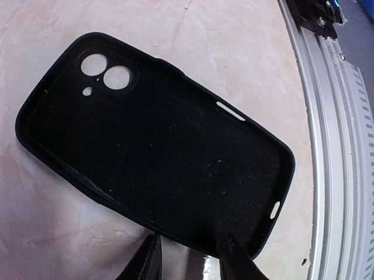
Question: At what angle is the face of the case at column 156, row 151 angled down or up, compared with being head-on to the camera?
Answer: up by 9°

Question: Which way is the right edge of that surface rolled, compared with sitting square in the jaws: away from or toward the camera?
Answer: away

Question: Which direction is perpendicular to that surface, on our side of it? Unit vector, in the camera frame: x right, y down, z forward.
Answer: (0.26, -0.21, -0.94)

